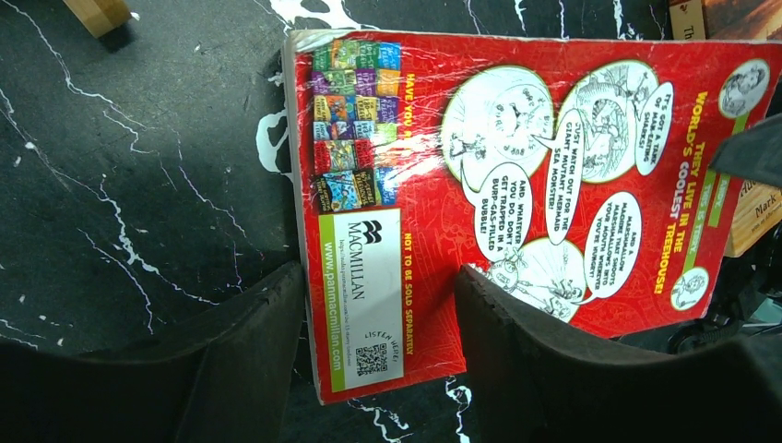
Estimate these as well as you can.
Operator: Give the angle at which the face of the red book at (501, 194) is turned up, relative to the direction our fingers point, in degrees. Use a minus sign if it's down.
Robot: 33
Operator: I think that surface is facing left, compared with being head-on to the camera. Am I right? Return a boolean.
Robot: false
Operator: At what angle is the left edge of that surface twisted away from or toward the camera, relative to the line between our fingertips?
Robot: toward the camera by 16°
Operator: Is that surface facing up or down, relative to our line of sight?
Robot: down
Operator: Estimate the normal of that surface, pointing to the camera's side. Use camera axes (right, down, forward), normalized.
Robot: [0.29, 0.28, -0.91]
